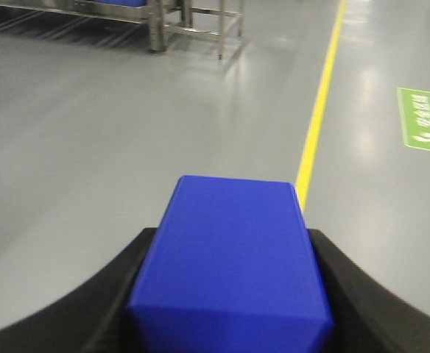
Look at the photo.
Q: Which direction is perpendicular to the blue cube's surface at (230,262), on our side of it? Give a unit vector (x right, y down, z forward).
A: [0.03, -0.88, -0.47]
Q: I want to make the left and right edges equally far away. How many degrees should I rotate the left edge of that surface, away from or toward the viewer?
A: Turn it 5° away from the viewer.
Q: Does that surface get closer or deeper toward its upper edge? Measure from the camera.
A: Deeper.
